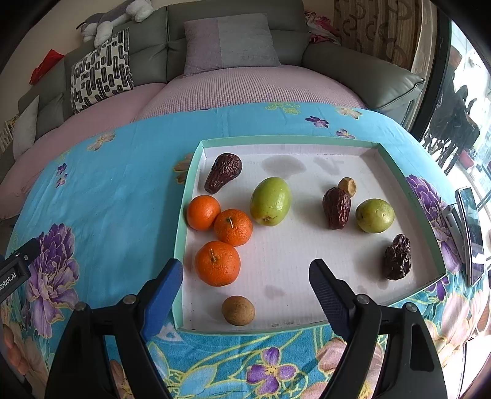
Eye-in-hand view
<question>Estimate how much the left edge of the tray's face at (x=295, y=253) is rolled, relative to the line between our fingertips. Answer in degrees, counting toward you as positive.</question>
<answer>-2</answer>
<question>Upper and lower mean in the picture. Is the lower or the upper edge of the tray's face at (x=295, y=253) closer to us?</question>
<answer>lower</answer>
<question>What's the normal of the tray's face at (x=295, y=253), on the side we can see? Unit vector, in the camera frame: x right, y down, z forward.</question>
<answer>(-0.03, -0.62, -0.78)</answer>
